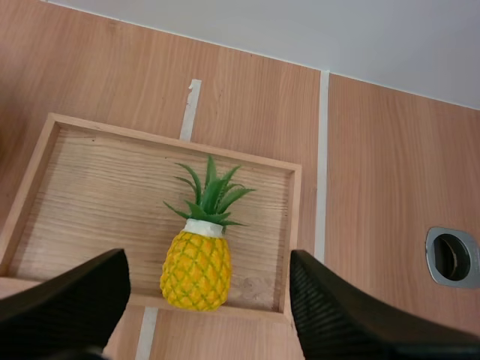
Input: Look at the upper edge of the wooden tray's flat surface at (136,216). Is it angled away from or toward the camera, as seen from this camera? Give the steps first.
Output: Normal (right, down, forward): x=0.19, y=-0.29, z=-0.94
Result: away from the camera
